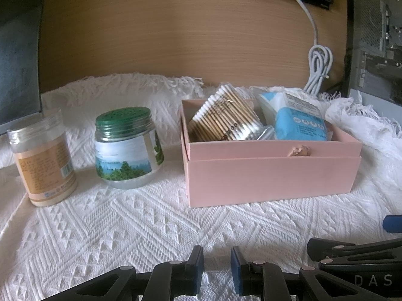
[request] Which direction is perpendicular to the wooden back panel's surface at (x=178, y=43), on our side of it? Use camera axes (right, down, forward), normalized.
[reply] (0.10, 0.39, -0.91)
